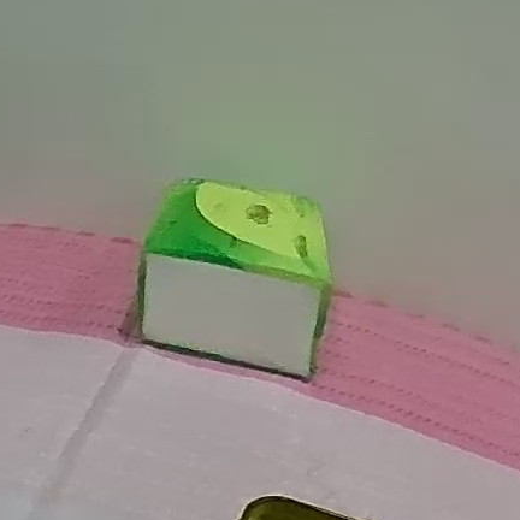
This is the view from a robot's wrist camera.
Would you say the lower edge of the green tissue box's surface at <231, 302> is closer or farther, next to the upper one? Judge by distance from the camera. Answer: Farther
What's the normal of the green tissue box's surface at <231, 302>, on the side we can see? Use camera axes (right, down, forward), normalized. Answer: [-0.04, 0.34, -0.94]
